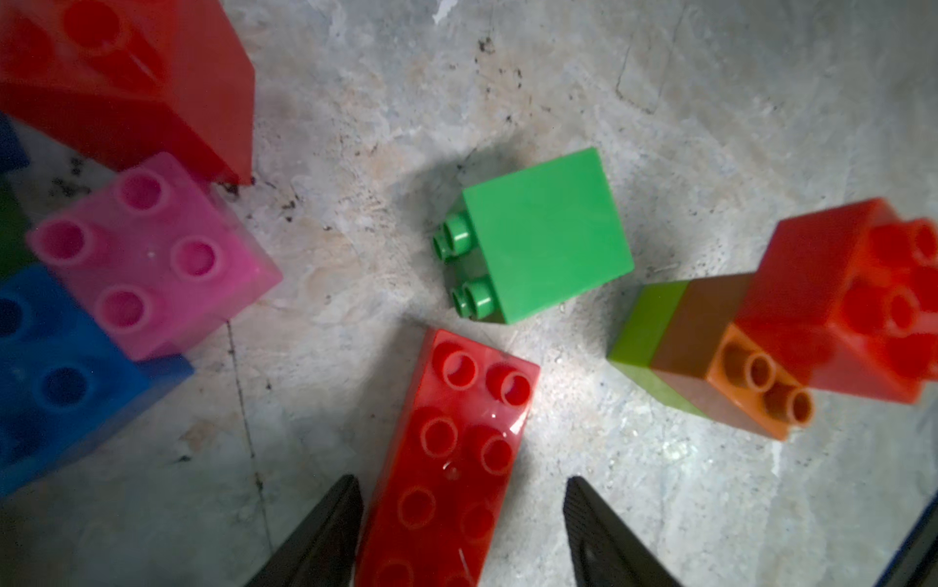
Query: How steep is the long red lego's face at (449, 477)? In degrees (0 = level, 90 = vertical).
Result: 2 degrees
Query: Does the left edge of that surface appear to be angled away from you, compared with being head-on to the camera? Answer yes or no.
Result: no
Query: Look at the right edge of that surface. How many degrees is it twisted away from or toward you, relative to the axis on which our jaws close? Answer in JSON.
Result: {"direction": "away", "degrees": 16}
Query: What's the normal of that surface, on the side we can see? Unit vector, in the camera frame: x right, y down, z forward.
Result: (0.28, -0.06, -0.96)
